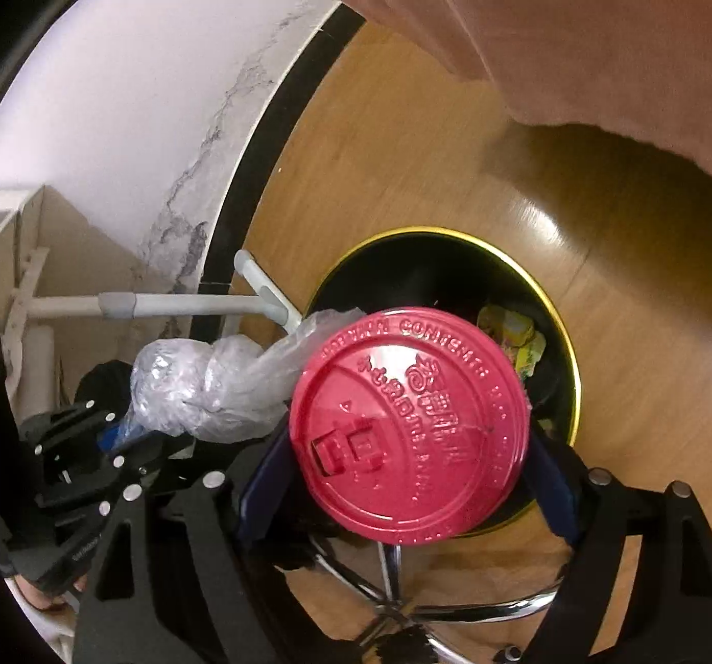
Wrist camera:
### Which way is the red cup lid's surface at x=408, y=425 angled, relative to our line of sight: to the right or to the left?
To the left

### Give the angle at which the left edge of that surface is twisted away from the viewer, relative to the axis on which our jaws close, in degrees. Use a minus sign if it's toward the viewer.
14

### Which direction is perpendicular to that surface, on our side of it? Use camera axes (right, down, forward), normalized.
[-0.39, -0.05, -0.92]

